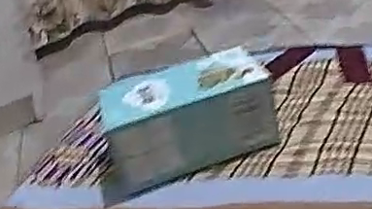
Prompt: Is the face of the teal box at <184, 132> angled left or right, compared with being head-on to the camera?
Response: Right.

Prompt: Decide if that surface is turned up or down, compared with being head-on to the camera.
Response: Down.

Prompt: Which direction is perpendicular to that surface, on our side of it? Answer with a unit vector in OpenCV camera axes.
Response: (0.20, 0.29, -0.94)

